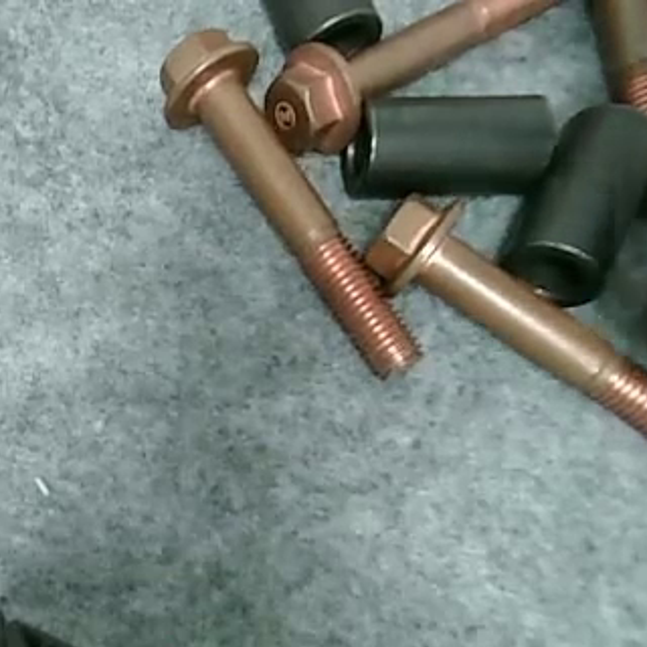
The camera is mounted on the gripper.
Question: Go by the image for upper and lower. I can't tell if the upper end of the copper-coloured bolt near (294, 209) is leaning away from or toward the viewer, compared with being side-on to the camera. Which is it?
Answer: away from the viewer

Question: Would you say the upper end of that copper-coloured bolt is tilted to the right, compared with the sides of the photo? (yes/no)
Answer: no

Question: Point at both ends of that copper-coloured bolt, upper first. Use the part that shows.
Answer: (182, 40) and (401, 371)

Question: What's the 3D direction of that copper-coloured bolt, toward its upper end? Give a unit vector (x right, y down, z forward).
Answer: (-0.54, -0.82, 0.19)

